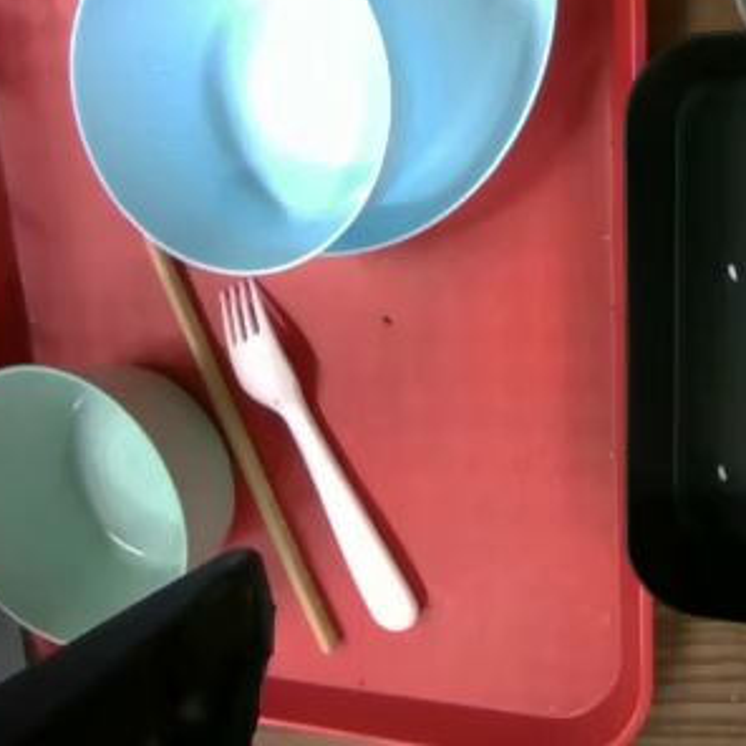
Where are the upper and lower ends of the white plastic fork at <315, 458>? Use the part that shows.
<225, 288> and <407, 628>
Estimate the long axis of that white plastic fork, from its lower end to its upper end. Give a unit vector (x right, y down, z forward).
x=-0.45, y=-0.89, z=-0.08
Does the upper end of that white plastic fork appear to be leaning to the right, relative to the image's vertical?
No.
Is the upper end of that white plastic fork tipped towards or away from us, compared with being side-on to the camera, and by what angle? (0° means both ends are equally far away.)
8° towards.
